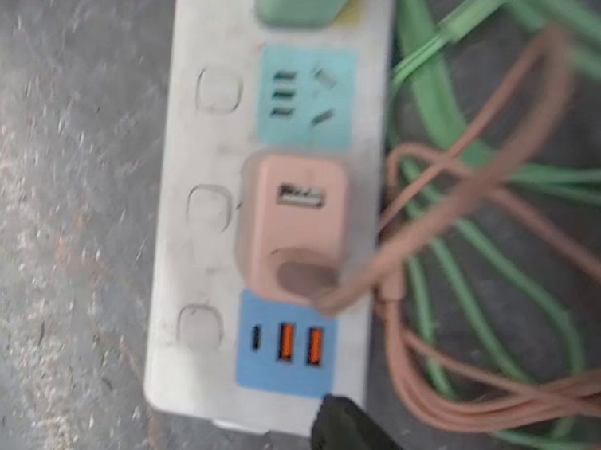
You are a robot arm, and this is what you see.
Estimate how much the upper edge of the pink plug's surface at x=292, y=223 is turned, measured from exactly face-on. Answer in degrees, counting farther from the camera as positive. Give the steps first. Normal (right, down, forward): x=0.22, y=0.10, z=-0.97
Result: -6
